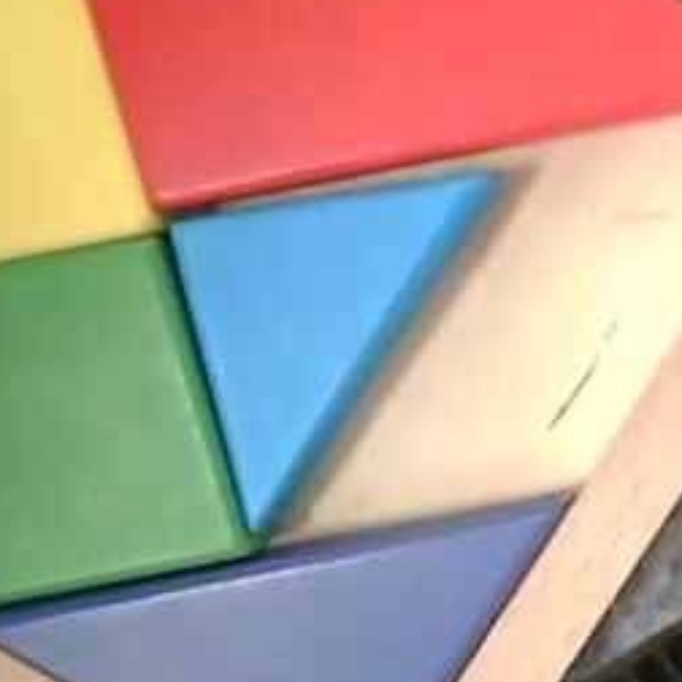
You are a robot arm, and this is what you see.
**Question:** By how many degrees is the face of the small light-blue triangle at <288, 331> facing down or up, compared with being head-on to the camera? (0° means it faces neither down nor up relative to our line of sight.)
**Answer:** Down by 6°

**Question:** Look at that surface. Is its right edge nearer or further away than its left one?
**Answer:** Nearer

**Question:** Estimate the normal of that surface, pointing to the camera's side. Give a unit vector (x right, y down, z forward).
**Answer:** x=-0.33, y=0.11, z=-0.94

